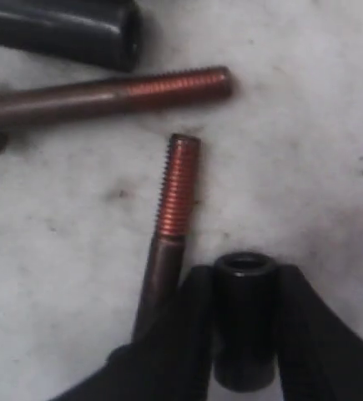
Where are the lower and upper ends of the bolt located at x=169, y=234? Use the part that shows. x=148, y=342 and x=189, y=136
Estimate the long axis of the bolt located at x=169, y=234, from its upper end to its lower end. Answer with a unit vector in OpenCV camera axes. (-0.19, 0.97, 0.14)
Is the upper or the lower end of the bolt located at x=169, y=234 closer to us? The upper end.
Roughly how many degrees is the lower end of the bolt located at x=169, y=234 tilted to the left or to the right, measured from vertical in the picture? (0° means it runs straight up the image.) 11 degrees to the left.
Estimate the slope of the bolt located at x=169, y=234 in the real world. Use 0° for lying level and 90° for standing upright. 7 degrees.
